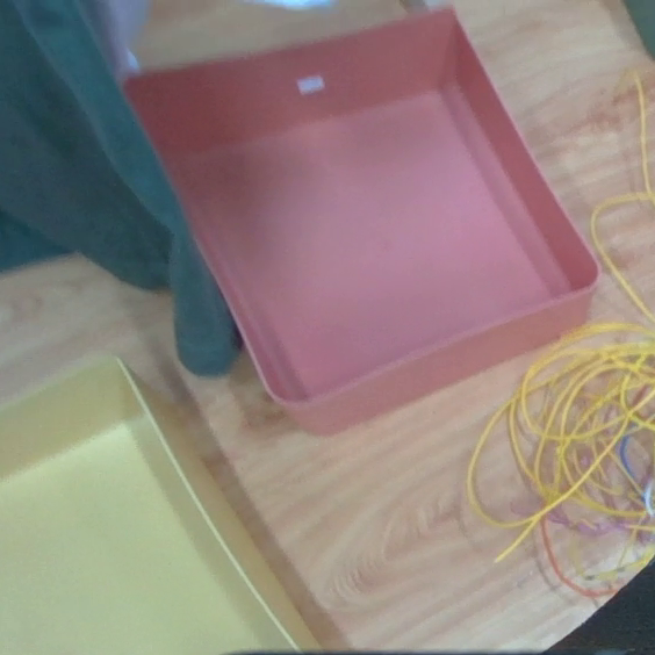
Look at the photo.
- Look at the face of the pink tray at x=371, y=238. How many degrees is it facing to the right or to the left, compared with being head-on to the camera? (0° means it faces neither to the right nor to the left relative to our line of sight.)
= 6 deg left.
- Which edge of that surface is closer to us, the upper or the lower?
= Lower.
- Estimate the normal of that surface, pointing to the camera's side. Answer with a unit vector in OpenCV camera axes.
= (-0.16, -0.39, -0.91)
